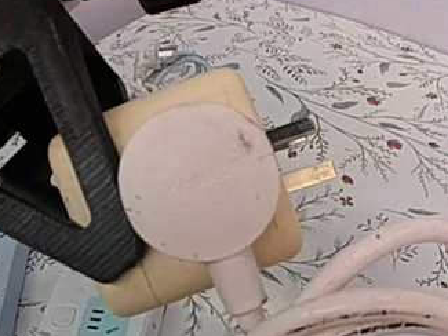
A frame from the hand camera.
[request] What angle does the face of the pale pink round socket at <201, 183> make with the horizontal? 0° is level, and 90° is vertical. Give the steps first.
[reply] Normal (right, down, forward): [0.02, -0.03, -1.00]
Up: [-0.08, -0.74, -0.67]
Result: 47 degrees
